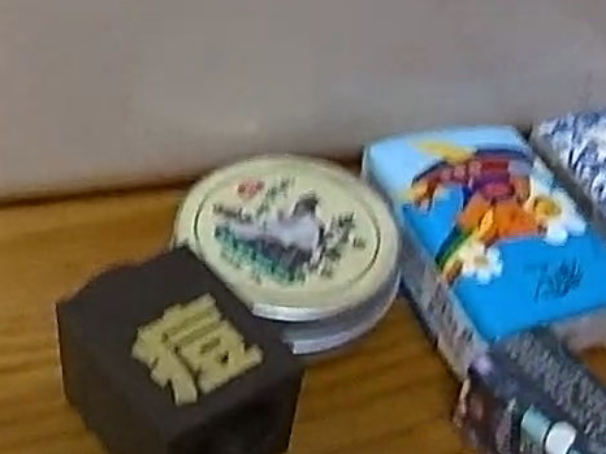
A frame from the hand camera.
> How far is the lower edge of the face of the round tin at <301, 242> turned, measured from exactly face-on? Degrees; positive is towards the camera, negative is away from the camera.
45
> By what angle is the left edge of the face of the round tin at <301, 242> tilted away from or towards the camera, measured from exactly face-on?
towards by 8°
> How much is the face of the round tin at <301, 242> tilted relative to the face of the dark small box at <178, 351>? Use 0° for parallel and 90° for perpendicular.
0°
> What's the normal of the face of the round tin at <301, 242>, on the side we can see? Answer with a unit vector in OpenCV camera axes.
[0.10, -0.72, -0.69]
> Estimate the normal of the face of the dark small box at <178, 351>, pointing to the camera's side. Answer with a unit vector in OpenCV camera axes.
[0.11, -0.72, -0.69]
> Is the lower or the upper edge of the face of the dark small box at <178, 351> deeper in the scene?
upper
